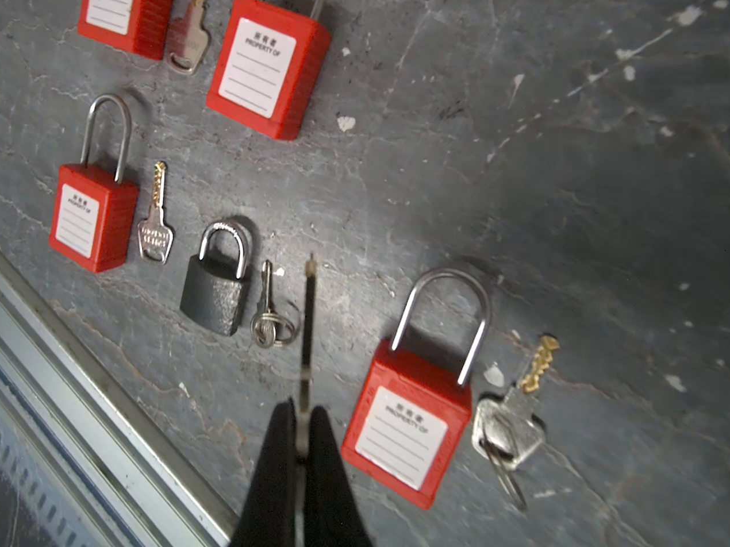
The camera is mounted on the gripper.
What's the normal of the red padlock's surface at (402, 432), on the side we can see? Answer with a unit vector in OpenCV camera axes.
x=-0.23, y=0.27, z=-0.94

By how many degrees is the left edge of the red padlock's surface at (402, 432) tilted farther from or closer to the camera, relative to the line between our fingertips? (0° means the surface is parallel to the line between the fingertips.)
23 deg farther from the camera.

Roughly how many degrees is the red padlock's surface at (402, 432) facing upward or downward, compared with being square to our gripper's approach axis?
20 deg upward.

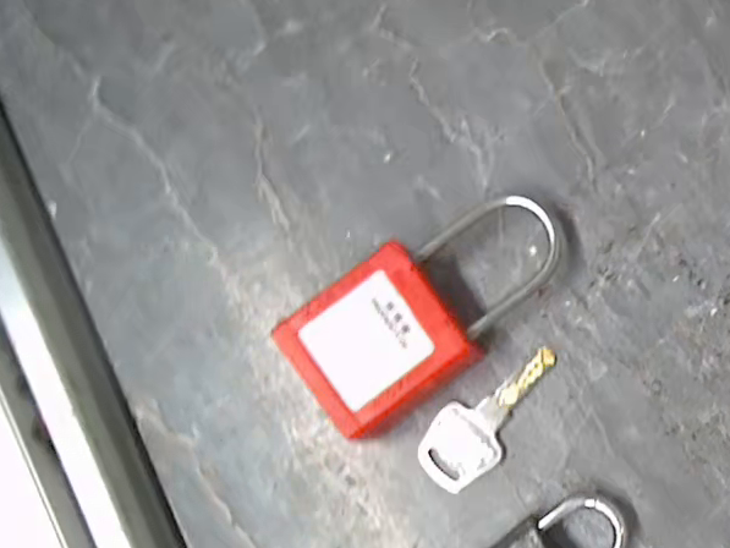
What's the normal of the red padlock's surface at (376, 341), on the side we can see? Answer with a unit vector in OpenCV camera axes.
x=-0.32, y=-0.15, z=-0.93

